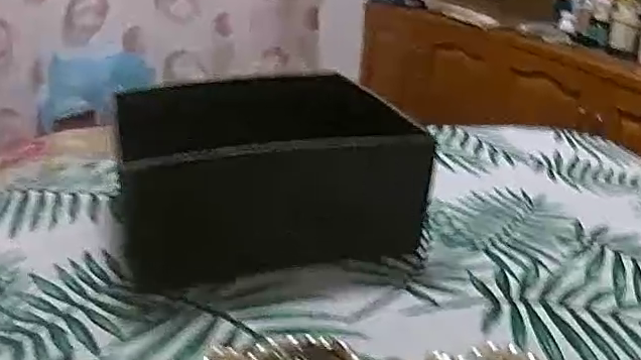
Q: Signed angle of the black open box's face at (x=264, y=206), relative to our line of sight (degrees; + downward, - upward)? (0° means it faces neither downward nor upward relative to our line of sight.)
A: 26
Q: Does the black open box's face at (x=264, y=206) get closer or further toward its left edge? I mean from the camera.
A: Closer.
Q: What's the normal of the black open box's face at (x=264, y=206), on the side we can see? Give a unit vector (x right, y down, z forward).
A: x=0.31, y=0.40, z=-0.86
